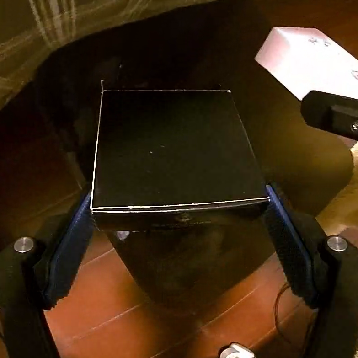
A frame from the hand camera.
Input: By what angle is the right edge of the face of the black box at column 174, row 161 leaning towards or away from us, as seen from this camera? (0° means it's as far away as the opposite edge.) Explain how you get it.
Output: Normal (right, down, forward): [0.09, -0.49, -0.87]
Result: 5 degrees away from us.
